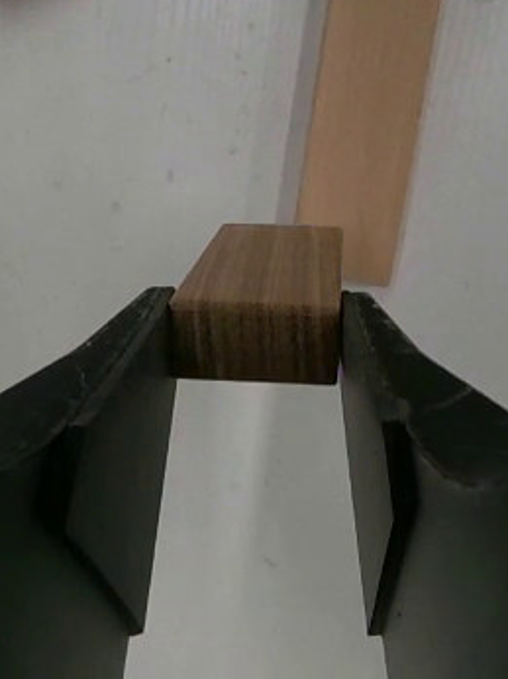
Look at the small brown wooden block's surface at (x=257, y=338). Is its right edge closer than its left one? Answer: yep
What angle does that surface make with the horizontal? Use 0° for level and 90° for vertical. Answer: 5°
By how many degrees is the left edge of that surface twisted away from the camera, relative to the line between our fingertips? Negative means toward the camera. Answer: 6
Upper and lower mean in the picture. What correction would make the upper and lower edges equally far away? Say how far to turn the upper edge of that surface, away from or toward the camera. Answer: turn it away from the camera by 25°
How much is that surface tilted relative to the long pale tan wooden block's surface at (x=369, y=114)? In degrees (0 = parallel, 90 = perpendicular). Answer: 5°
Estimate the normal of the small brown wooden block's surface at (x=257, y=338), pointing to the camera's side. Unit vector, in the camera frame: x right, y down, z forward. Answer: (-0.15, 0.42, -0.90)
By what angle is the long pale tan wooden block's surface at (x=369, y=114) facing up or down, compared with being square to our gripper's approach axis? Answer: up by 39°
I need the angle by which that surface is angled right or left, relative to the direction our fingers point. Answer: left by 6°
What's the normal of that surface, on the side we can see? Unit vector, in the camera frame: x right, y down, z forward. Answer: (-0.12, 0.35, -0.93)
